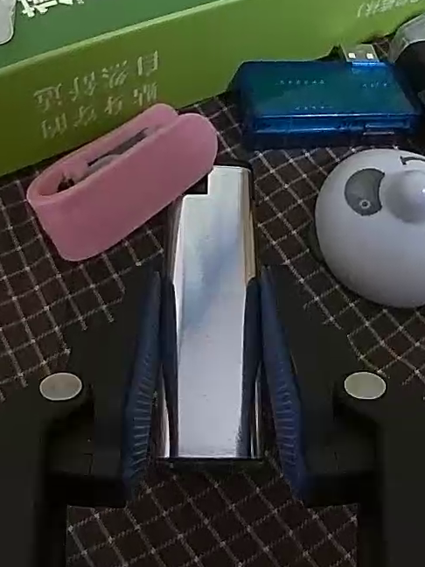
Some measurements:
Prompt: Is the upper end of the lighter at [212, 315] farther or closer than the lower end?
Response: farther

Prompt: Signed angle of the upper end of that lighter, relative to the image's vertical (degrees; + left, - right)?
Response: -1

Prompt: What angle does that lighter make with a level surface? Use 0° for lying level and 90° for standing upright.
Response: 1°

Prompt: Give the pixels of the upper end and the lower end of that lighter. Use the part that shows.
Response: [214, 162] and [210, 466]

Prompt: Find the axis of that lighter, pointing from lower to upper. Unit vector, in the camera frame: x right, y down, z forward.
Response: (0.01, -0.93, 0.36)

